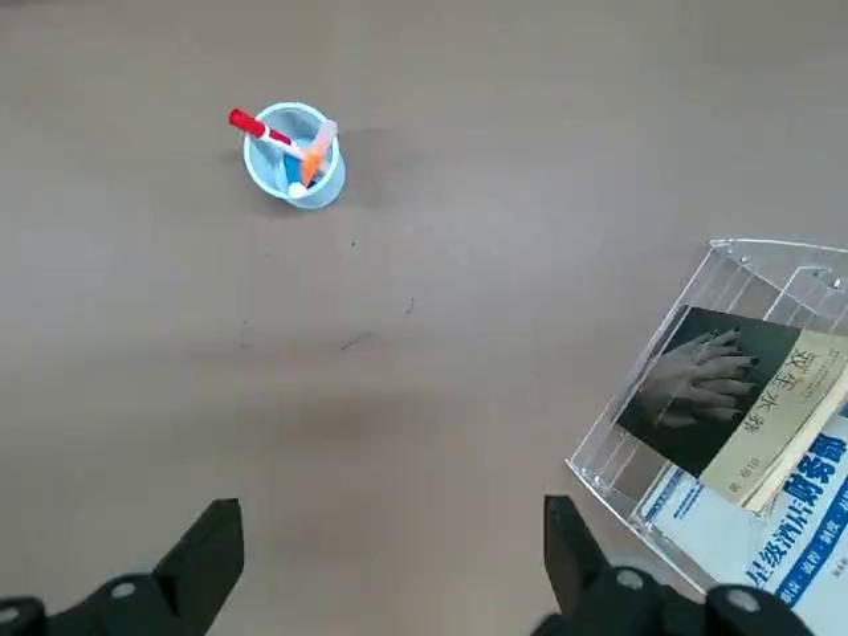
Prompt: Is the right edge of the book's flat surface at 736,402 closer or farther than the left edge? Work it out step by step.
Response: Normal (right, down, forward): x=-0.83, y=-0.52, z=-0.22
Result: Closer.

